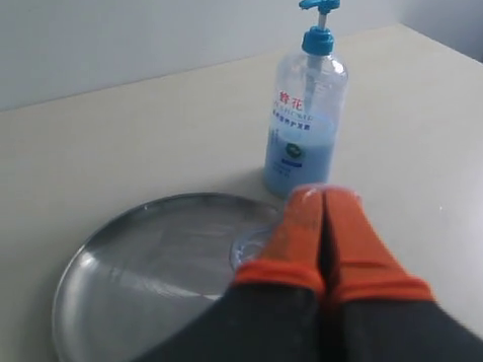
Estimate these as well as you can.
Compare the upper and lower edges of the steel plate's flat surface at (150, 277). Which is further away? the upper edge
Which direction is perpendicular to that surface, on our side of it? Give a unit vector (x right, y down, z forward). [0.08, -0.74, -0.66]
